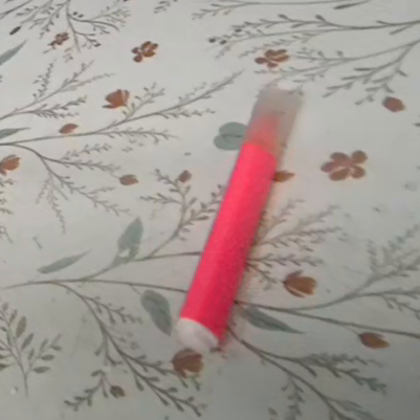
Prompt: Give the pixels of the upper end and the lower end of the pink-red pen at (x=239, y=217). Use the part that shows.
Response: (x=283, y=85) and (x=194, y=351)

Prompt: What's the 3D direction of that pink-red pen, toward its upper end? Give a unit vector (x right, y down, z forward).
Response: (0.30, -0.77, 0.56)

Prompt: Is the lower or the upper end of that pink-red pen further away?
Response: upper

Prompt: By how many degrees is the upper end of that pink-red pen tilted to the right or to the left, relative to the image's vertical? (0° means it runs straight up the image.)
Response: right by 19 degrees

